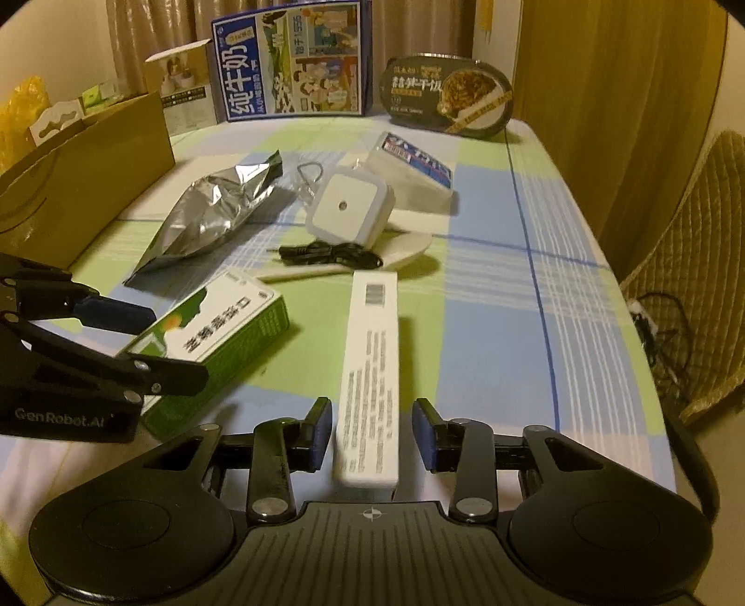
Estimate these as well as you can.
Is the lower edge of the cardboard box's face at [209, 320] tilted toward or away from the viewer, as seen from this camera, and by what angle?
toward by 44 degrees
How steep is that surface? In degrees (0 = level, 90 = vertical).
3 degrees
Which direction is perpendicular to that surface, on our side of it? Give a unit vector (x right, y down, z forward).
(0.05, -0.70, -0.71)
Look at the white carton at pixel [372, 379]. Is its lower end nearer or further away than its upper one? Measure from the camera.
nearer
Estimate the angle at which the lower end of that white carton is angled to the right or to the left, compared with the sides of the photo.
left by 4 degrees
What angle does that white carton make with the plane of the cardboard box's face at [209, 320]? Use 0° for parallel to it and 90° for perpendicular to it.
0 degrees
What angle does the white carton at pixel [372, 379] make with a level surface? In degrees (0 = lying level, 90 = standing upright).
2 degrees
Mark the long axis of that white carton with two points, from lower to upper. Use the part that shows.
[365, 488] and [379, 271]
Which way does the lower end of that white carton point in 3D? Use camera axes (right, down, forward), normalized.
(-0.06, 0.71, -0.71)
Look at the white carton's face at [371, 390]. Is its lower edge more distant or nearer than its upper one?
nearer
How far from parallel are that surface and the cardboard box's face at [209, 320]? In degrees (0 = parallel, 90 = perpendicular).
2 degrees
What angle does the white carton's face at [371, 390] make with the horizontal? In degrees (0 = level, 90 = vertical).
2 degrees
